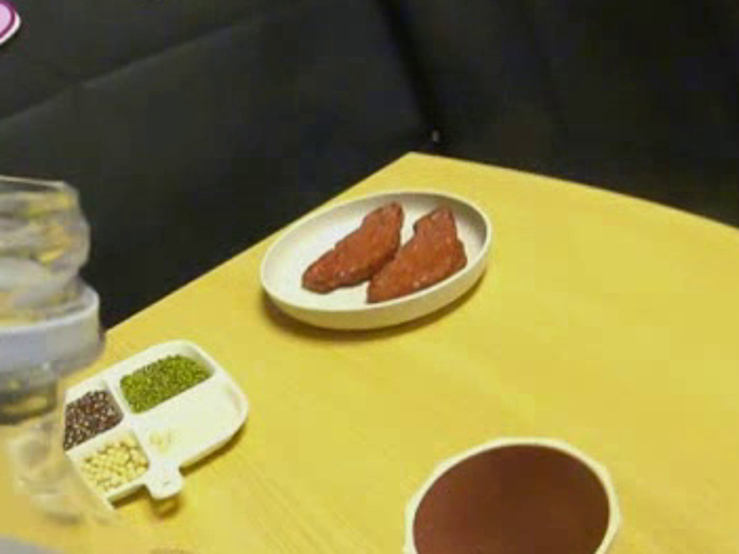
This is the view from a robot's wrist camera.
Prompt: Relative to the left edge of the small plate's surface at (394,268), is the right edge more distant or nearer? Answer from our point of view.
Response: Nearer

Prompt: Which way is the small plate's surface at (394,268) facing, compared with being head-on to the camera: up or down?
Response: Up

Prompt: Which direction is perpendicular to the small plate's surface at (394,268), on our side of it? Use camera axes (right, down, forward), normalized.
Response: (-0.23, -0.85, -0.48)

